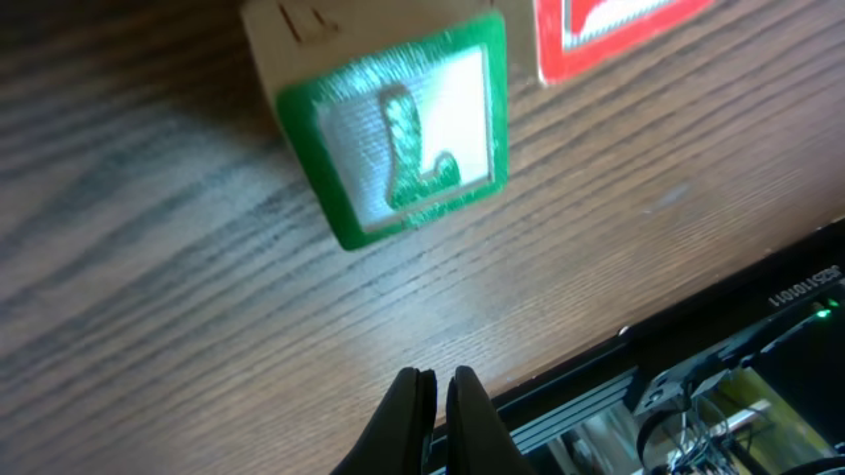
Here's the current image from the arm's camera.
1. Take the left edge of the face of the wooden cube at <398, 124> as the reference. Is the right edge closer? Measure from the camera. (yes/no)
No
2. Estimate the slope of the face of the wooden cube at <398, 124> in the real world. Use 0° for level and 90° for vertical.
1°
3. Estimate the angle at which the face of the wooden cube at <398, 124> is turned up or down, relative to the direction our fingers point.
Down by 19°
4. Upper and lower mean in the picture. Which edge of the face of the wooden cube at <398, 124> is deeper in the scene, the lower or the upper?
The lower edge
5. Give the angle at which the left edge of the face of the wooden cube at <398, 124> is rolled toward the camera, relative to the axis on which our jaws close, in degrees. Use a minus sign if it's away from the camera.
22
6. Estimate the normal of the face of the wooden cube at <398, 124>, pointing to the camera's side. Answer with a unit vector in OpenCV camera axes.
[0.37, 0.66, -0.66]
